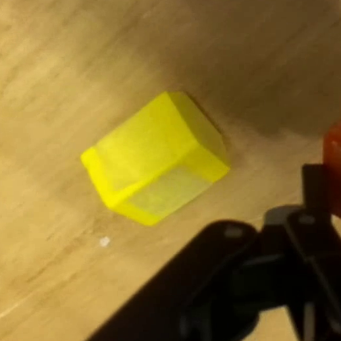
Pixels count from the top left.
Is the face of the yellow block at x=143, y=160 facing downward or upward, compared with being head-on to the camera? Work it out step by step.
Normal (right, down, forward): x=-0.42, y=-0.13, z=-0.90
Result: Up
